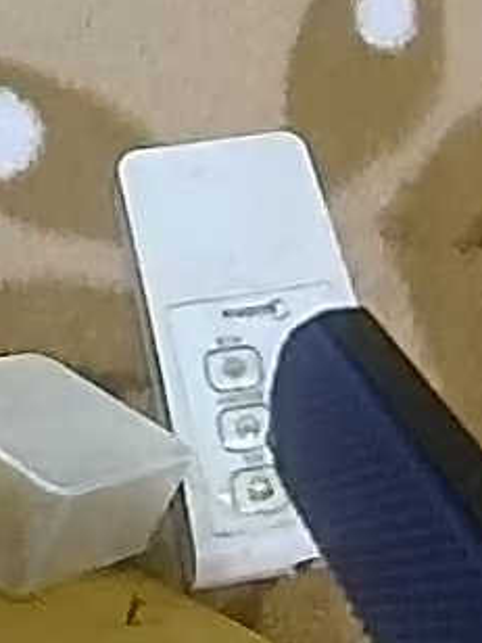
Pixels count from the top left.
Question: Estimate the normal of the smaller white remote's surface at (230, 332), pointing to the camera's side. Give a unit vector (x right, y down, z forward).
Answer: (0.19, -0.51, -0.84)

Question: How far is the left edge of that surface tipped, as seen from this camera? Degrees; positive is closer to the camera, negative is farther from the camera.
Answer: 12

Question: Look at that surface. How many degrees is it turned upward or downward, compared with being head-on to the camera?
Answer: up by 30°

